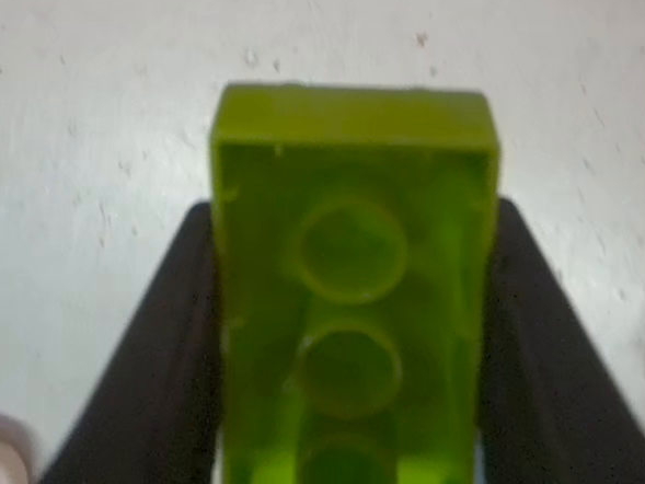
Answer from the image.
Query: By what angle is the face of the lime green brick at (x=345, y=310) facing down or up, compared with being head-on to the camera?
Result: 37° down
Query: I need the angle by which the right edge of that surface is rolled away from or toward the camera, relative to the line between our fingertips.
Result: 3° toward the camera
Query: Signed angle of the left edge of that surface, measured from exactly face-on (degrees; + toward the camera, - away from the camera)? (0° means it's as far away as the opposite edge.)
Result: -2
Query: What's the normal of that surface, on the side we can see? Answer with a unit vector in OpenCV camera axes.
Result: (-0.06, 0.55, -0.83)
